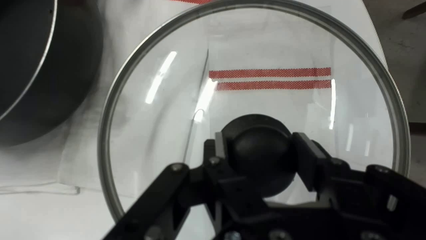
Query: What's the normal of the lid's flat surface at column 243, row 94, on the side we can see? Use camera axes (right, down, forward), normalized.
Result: (-0.04, -0.05, -1.00)
